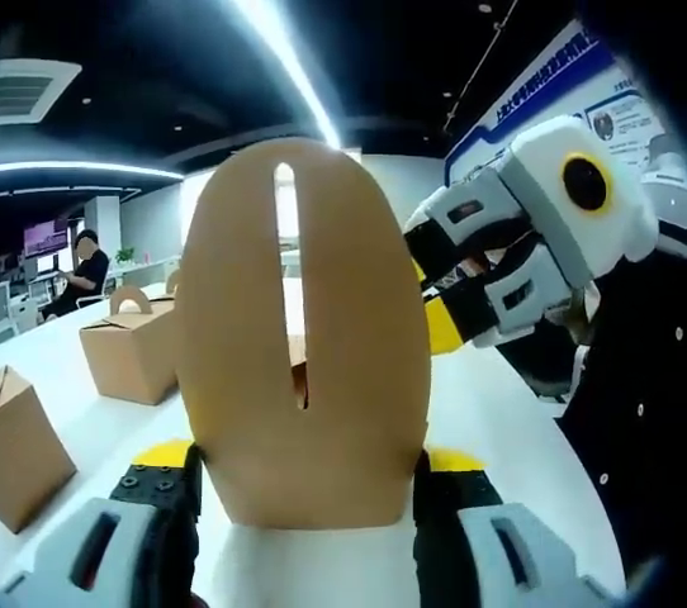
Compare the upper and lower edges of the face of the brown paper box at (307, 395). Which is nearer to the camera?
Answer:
Upper
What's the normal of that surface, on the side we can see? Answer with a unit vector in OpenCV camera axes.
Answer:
[0.08, 0.27, -0.96]
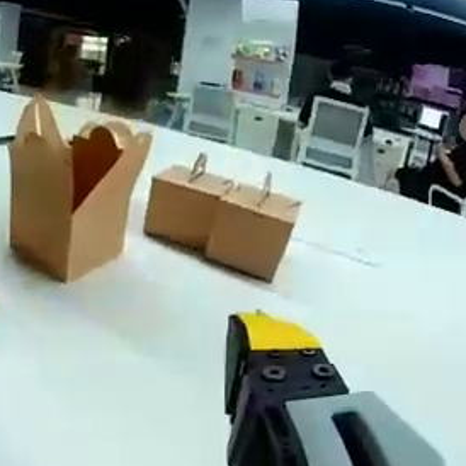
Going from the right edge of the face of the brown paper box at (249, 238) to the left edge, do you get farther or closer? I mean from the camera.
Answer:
Farther
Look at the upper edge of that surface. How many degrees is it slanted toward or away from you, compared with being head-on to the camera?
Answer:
Toward by 19°
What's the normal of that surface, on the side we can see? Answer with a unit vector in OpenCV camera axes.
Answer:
[-0.31, 0.30, -0.90]
